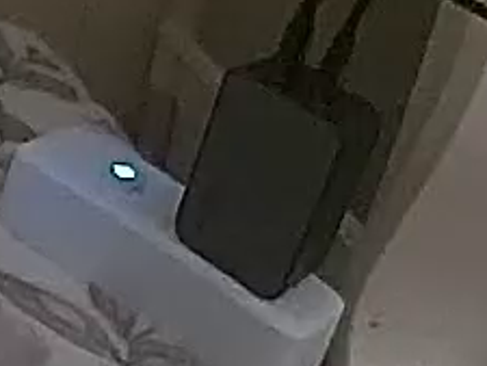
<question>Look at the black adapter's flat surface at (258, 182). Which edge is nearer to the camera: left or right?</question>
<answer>Right.</answer>
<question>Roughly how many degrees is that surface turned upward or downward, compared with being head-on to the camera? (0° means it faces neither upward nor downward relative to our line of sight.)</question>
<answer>Down by 18°.</answer>
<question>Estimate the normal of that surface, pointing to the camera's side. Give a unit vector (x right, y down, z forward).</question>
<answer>(-0.40, 0.29, -0.87)</answer>
